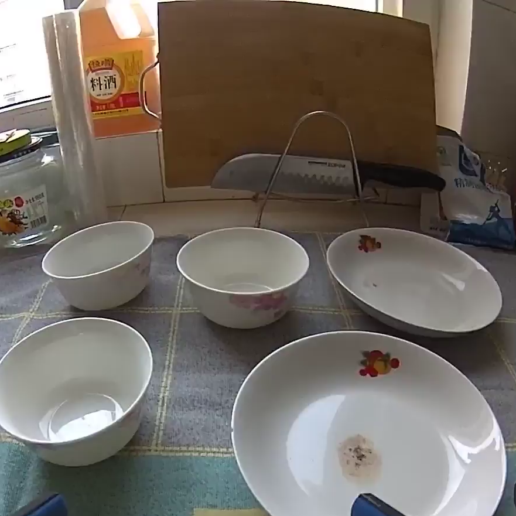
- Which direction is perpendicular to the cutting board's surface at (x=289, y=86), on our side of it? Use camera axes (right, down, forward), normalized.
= (0.13, 0.19, -0.97)
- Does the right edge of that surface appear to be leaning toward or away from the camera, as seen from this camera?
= away
